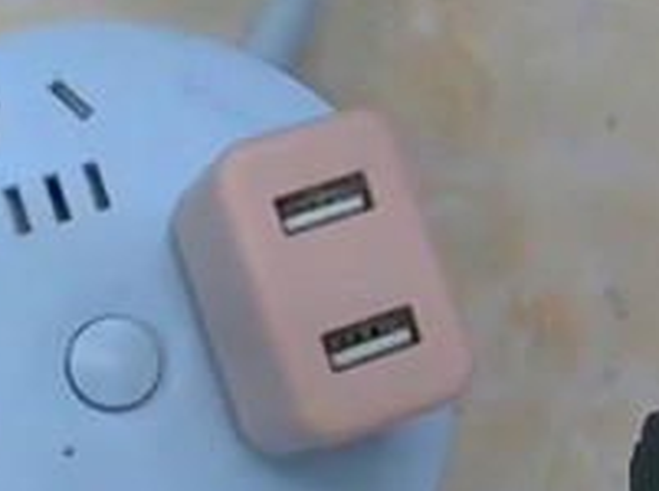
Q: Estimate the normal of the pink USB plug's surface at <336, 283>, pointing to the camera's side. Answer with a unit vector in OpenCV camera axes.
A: x=0.22, y=-0.15, z=-0.96
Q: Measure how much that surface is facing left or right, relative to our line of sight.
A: 13 degrees right.
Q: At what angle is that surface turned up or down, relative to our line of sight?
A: 7 degrees up.
